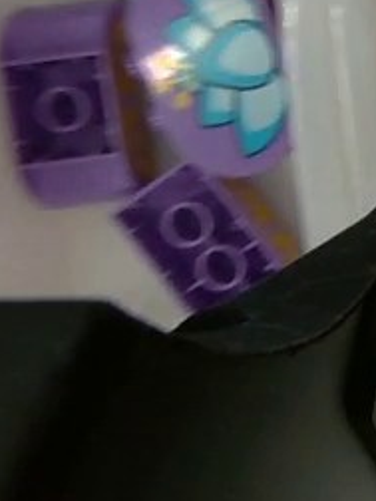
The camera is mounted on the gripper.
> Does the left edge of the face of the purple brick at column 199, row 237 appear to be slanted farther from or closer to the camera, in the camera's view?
Farther from the camera
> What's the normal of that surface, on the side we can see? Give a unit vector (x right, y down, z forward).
x=-0.35, y=0.34, z=-0.87
